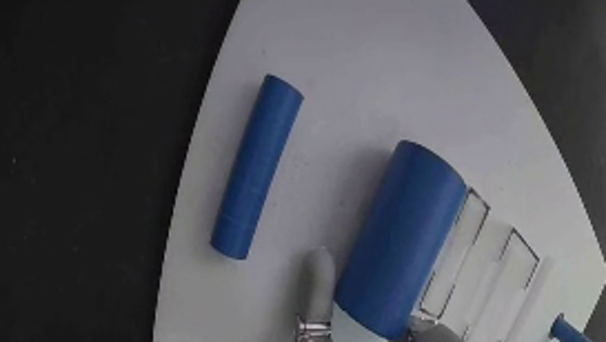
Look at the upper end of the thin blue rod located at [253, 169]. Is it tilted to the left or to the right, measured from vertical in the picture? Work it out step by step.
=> Ends: upper [286, 82]; lower [227, 256]
Result: Right
